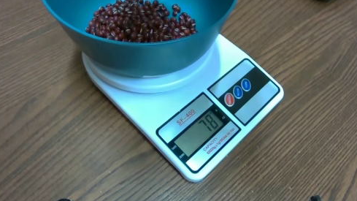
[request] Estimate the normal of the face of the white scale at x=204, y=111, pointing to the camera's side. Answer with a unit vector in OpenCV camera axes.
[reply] (0.10, -0.48, -0.87)
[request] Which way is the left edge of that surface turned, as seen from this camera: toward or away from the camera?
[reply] toward the camera
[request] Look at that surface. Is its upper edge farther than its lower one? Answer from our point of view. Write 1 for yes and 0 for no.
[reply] 1
